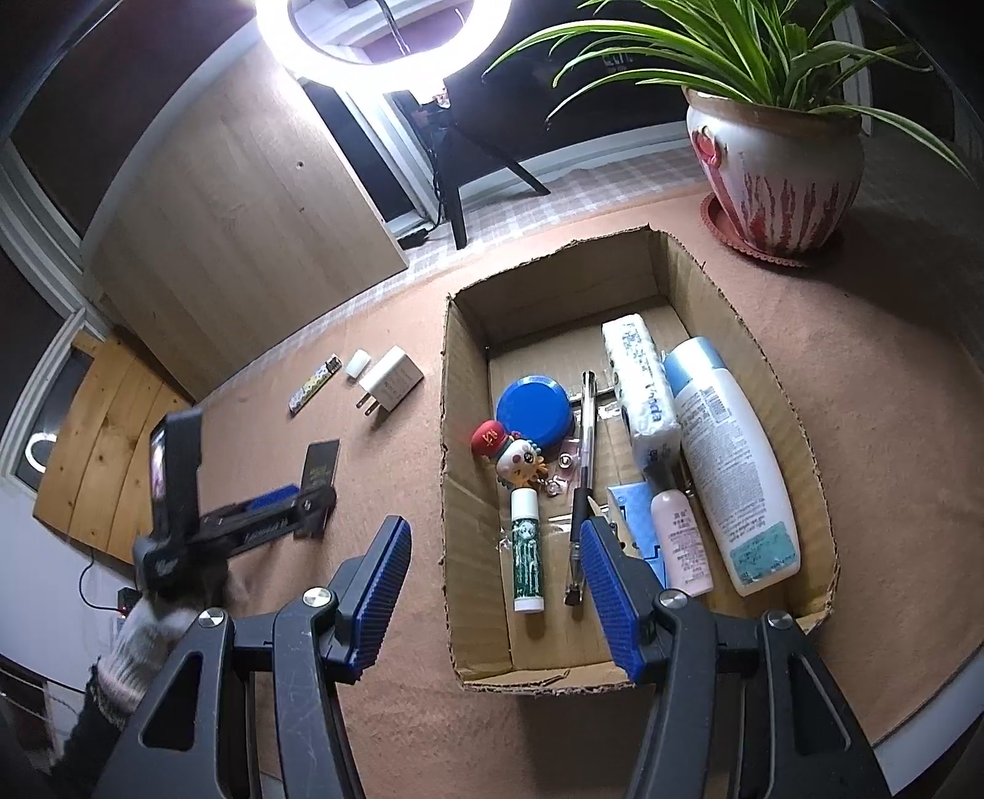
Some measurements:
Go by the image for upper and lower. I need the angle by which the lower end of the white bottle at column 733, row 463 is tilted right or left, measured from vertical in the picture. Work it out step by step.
Ends: lower column 767, row 588; upper column 683, row 342
Result: 19° right
